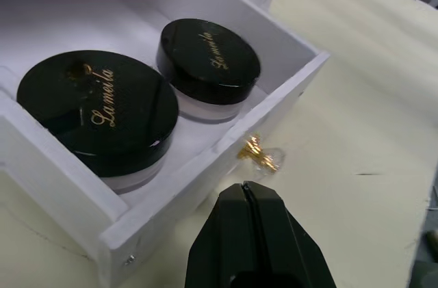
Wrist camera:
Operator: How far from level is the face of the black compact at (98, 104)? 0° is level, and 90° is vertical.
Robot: 10°
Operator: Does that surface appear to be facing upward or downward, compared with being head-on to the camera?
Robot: upward
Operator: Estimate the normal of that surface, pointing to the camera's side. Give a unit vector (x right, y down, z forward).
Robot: (0.37, -0.52, -0.77)
